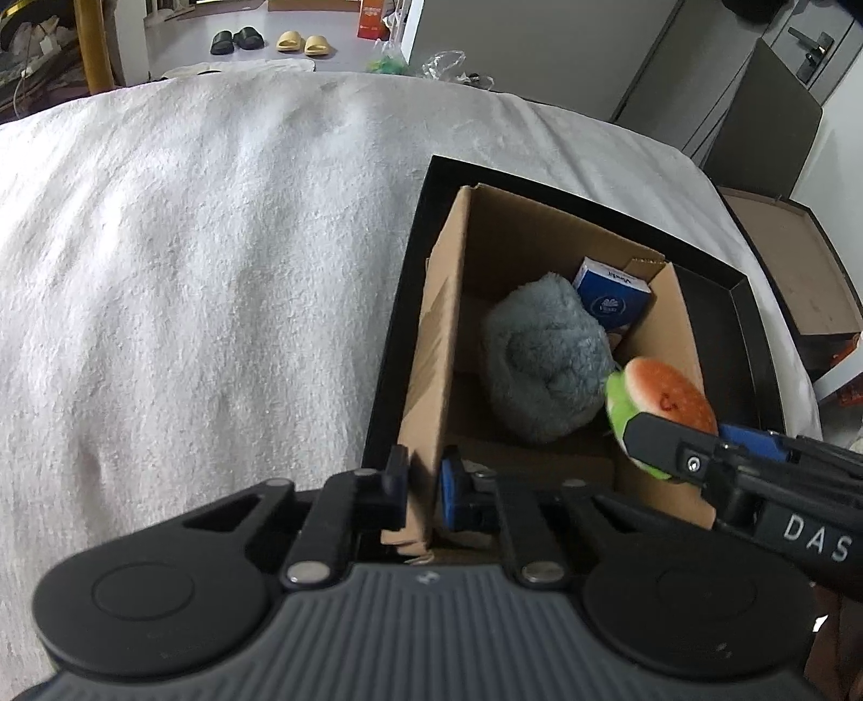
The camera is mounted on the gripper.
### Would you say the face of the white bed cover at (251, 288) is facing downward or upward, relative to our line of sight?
upward

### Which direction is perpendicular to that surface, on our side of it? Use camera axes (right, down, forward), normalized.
x=0.20, y=-0.49, z=-0.85

